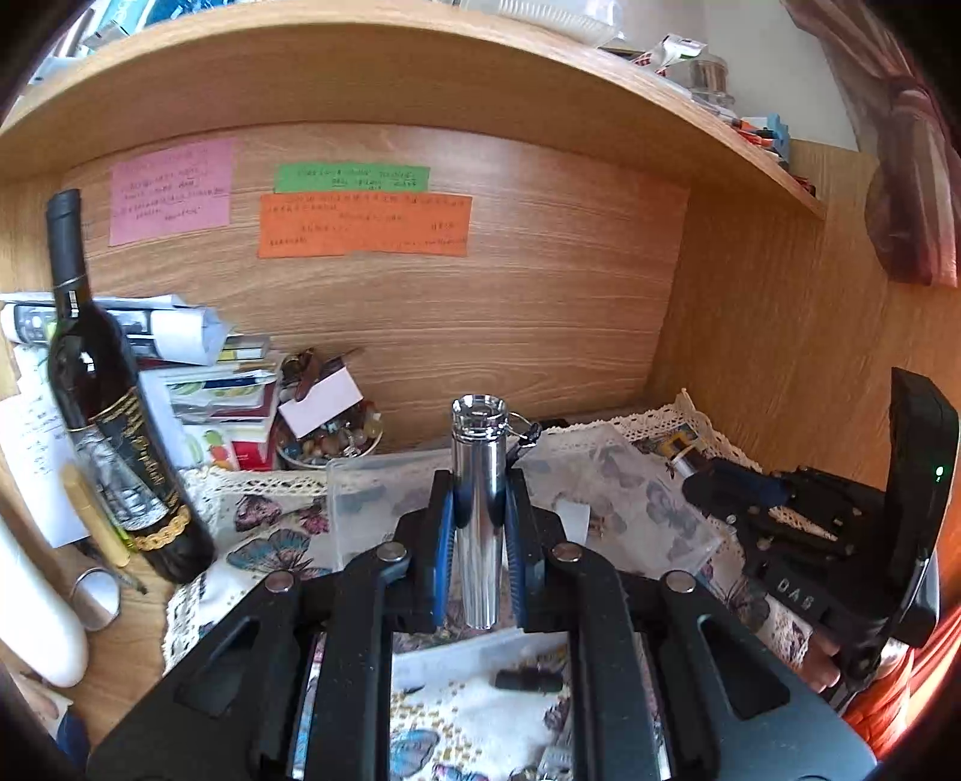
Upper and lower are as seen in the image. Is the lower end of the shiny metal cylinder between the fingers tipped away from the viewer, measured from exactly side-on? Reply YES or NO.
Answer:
YES
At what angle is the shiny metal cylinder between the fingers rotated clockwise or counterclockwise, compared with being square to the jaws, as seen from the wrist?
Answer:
CCW by 1°
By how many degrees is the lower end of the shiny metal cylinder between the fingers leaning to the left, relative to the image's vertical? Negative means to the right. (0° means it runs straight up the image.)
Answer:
-1
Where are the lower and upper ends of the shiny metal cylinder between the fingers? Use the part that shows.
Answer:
<483, 629> and <479, 394>
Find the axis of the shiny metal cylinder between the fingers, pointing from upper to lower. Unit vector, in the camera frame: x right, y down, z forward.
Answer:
(0.02, 0.98, 0.18)
